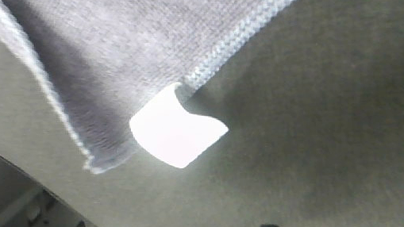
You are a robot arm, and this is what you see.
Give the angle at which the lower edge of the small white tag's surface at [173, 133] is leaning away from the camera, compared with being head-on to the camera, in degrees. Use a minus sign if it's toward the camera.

36

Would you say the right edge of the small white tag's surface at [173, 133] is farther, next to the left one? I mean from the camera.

no

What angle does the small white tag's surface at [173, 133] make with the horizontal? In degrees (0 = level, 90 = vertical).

14 degrees

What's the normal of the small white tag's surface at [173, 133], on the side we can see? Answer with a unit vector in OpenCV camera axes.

(-0.11, 0.54, -0.84)

